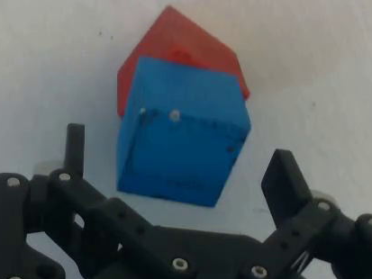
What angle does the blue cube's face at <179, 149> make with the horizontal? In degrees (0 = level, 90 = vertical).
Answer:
2°.
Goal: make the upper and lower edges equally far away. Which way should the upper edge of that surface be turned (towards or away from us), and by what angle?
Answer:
Turn it away from us by 37°.
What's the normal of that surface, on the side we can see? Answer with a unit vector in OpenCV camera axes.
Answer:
[0.08, 0.58, -0.81]
